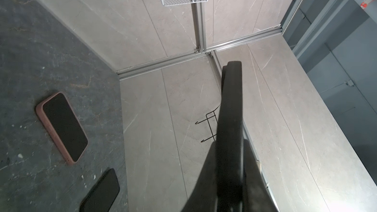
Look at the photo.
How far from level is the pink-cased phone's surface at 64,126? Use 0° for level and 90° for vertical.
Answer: 1°
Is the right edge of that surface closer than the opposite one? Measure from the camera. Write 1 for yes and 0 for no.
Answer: 0
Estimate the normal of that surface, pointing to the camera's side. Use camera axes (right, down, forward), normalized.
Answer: x=0.96, y=-0.29, z=-0.06
